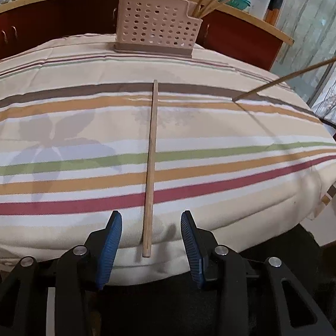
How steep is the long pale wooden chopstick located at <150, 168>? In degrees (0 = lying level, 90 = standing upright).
0°
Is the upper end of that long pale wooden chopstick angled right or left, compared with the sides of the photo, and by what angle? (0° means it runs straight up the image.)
Right by 3°
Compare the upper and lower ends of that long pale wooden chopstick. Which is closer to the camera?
The lower end
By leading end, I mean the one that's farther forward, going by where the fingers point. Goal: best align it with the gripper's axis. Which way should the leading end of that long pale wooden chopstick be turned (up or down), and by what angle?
Turn it down by 40°
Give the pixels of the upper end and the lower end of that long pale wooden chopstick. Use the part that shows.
<156, 80> and <145, 257>
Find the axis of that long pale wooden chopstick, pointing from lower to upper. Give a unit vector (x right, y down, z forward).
[-0.01, -0.81, 0.58]
